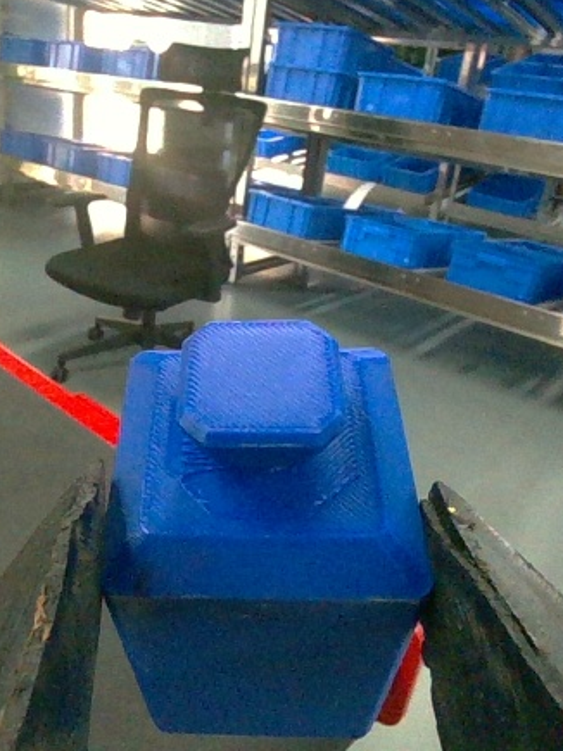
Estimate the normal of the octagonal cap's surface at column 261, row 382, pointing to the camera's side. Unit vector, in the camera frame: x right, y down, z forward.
(0.00, -0.64, -0.77)
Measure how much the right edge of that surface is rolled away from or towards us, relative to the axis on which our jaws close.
Towards by 3°.
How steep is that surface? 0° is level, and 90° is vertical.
26°.
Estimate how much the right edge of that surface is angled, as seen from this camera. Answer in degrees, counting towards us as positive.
1
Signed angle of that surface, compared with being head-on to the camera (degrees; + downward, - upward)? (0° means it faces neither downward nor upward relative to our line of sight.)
-39
